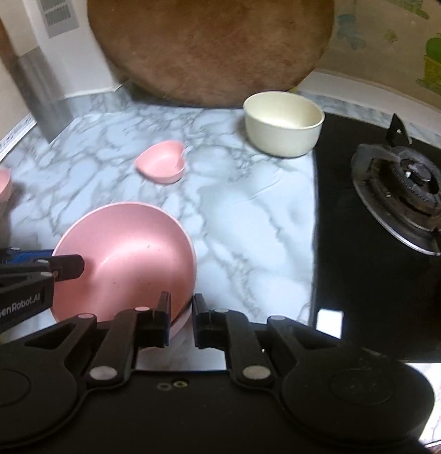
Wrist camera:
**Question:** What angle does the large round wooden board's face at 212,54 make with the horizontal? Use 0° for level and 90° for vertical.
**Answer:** 87°

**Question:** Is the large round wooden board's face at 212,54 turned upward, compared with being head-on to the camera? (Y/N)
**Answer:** N

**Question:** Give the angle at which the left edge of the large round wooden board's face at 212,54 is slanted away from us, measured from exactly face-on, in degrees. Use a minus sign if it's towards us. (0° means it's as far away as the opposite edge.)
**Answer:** 6

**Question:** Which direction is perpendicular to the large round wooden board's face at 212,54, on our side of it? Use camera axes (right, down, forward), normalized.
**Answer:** x=-0.11, y=0.83, z=-0.55

